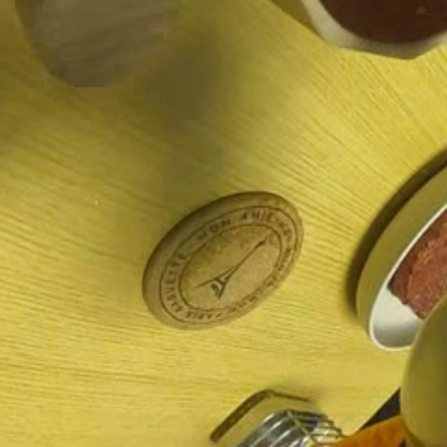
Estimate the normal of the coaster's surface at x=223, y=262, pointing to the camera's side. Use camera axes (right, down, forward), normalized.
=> [0.54, 0.52, -0.66]
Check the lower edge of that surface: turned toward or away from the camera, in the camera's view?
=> away
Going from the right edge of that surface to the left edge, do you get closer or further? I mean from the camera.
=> closer
